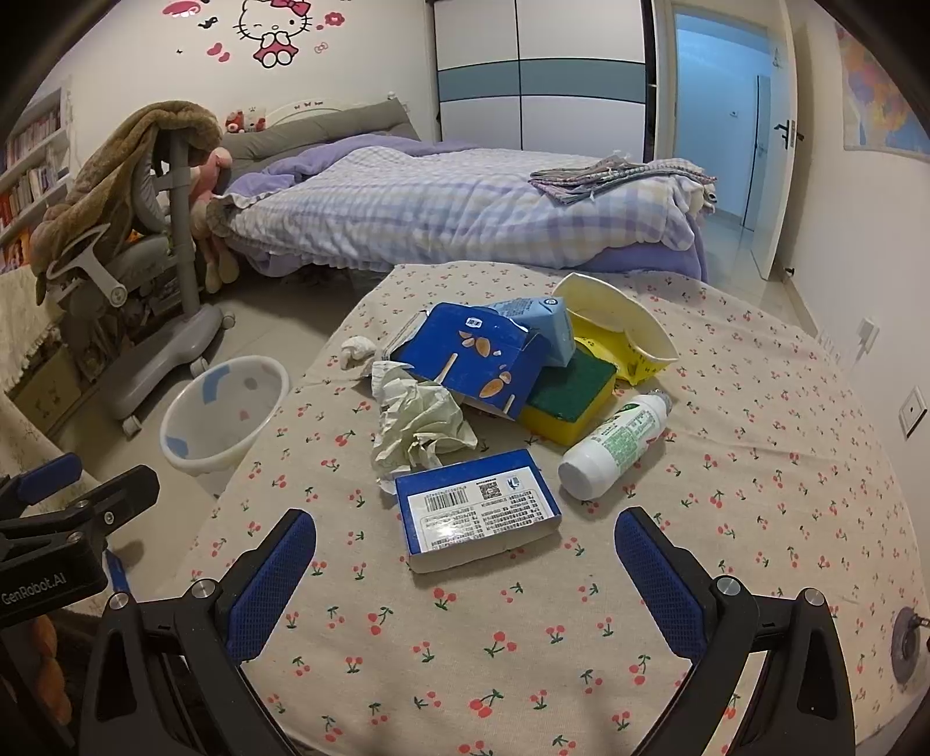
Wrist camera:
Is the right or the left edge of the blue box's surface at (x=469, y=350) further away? left
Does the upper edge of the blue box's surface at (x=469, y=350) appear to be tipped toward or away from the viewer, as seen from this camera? away
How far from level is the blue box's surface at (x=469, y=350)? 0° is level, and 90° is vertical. 25 degrees
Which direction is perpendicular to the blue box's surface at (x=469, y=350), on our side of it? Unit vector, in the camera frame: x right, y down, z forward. x=-0.27, y=-0.48, z=-0.84
